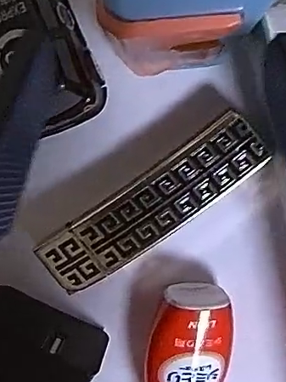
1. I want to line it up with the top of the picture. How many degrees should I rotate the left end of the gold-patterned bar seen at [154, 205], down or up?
Turn it up by 36 degrees.
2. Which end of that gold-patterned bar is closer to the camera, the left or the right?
The right end.
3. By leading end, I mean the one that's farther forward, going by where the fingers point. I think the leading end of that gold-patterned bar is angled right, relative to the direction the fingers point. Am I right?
Yes.
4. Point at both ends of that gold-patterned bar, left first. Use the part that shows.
[49, 274] and [254, 127]
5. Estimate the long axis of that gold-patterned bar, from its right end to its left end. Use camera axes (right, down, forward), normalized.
[-0.78, 0.60, 0.16]
